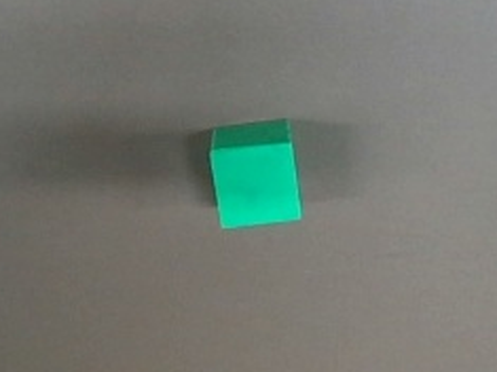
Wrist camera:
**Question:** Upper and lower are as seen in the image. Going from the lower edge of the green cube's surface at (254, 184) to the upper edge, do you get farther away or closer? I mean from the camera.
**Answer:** Closer

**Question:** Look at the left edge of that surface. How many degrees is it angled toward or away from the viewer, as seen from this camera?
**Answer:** Away by 4°

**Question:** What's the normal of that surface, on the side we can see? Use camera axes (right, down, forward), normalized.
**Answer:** [-0.07, 0.28, -0.96]

